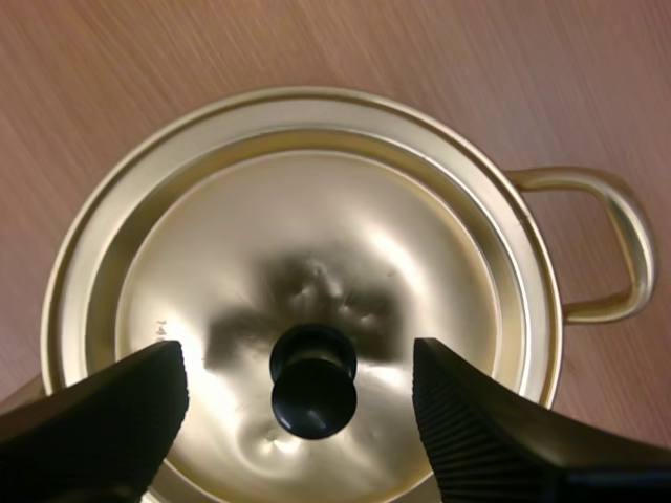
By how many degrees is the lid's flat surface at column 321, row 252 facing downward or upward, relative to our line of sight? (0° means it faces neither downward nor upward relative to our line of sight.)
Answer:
5 degrees down.
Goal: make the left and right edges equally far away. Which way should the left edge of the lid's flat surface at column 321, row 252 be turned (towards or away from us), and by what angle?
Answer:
Turn it 2 degrees towards us.
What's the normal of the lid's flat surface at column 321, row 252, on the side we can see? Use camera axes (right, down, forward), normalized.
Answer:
x=0.00, y=0.08, z=-1.00
